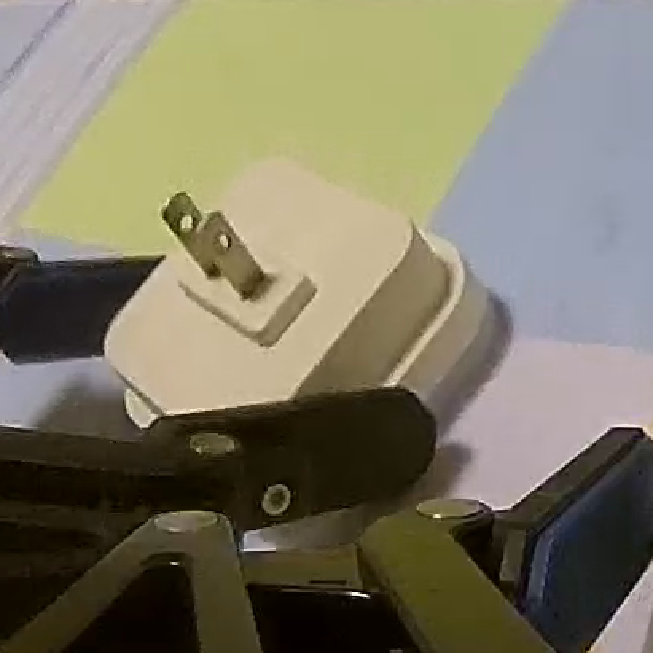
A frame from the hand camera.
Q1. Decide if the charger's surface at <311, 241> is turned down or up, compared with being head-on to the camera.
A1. Up

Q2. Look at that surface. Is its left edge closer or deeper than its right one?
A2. Deeper

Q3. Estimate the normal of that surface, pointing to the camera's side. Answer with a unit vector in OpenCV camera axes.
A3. (-0.46, -0.60, -0.65)

